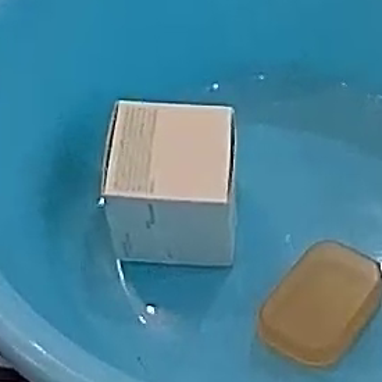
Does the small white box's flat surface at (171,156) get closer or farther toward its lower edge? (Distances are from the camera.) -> Closer.
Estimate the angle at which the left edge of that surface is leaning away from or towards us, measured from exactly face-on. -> Away from us by 5 degrees.
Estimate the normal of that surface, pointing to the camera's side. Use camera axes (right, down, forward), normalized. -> (-0.06, -0.56, -0.82)
